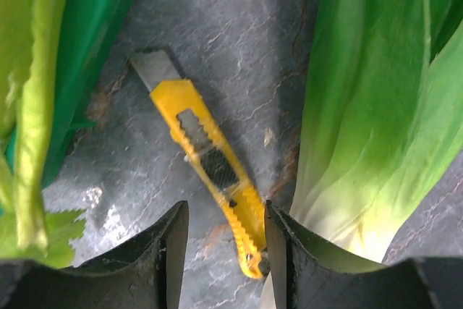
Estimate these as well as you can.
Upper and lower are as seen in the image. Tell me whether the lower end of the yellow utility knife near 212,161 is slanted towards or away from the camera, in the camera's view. away
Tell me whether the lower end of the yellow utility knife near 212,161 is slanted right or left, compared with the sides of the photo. right
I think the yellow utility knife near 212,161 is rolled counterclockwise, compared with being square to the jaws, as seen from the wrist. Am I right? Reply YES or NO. YES
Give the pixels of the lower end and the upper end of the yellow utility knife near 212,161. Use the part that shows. 275,269 and 146,46
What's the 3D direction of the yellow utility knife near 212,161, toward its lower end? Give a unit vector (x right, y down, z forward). (0.48, 0.86, 0.17)
